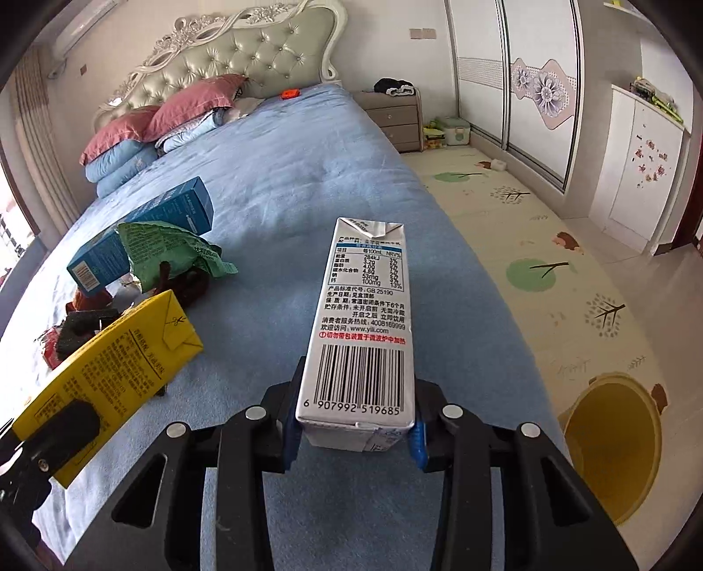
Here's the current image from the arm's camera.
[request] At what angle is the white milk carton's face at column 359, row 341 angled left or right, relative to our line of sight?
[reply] right by 6 degrees
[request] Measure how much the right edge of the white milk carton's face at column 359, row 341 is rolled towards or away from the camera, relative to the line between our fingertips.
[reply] away from the camera by 3 degrees
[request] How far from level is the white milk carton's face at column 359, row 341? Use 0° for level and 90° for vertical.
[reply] 12 degrees
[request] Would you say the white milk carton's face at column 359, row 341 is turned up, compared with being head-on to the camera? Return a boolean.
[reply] true
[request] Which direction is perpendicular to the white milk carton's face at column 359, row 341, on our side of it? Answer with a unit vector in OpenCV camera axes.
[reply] [0.06, -0.68, -0.73]
